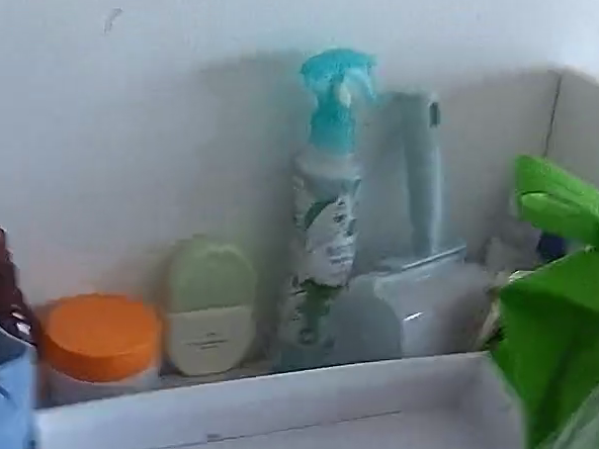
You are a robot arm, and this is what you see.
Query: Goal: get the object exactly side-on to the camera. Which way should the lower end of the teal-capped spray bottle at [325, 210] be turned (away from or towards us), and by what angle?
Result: Turn it towards us by 12°.
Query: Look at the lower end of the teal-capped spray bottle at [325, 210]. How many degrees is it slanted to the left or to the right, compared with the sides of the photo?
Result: Left by 7°.
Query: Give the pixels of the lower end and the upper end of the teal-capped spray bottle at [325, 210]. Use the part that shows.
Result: [300, 373] and [342, 48]
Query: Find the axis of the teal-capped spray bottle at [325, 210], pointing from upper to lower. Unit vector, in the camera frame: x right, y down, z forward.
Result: [-0.14, 0.97, 0.22]
